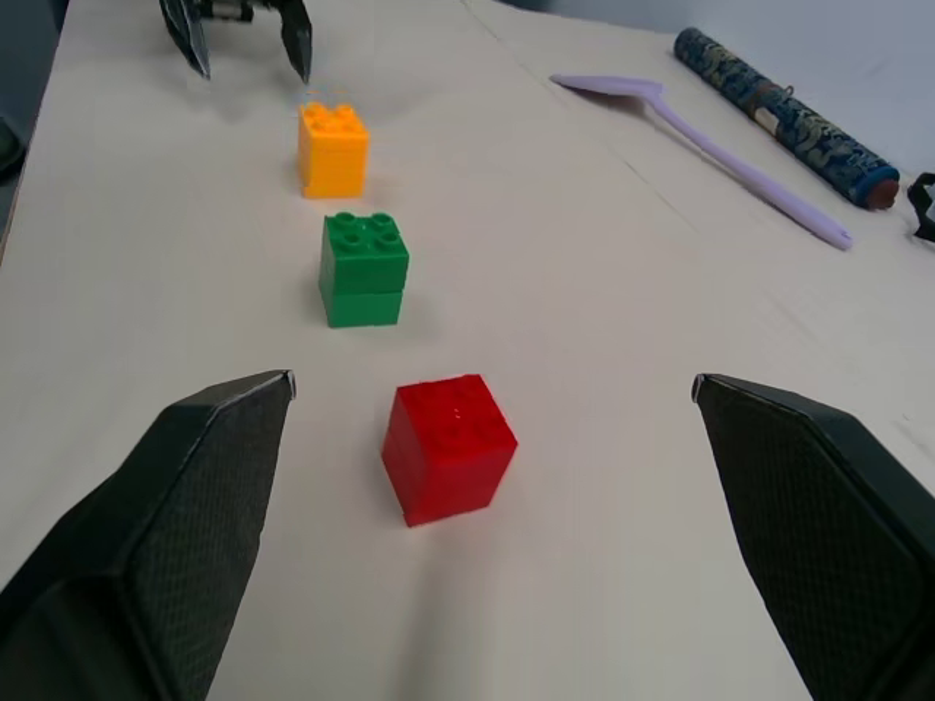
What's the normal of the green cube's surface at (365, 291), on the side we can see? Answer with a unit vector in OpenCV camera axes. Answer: [0.32, 0.68, -0.66]
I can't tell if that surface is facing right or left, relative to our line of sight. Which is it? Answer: right
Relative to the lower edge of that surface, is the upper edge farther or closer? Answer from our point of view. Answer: closer
